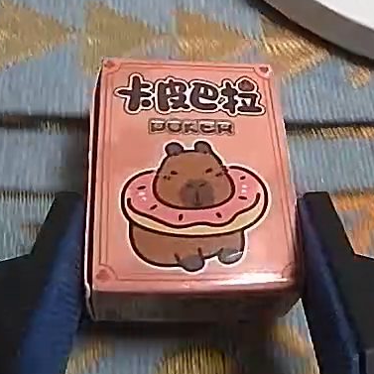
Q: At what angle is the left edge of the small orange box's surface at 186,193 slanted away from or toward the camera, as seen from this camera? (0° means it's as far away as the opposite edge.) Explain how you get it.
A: Normal (right, down, forward): (0.12, -0.47, -0.88)
Result: 7° toward
